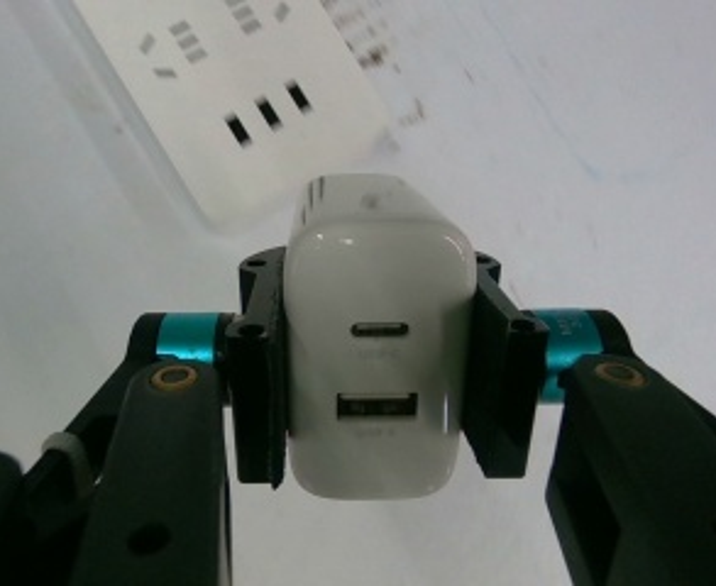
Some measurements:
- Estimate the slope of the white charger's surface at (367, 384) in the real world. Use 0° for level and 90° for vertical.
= 21°.
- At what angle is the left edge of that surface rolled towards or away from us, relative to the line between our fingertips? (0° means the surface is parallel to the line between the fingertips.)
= 1° away from us.
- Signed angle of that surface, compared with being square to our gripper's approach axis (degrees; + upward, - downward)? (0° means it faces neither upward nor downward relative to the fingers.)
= 2
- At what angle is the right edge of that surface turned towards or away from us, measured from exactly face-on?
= 6° away from us.
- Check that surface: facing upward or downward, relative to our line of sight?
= Downward.
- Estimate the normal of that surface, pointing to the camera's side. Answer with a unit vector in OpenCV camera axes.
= (0.08, 0.28, -0.96)
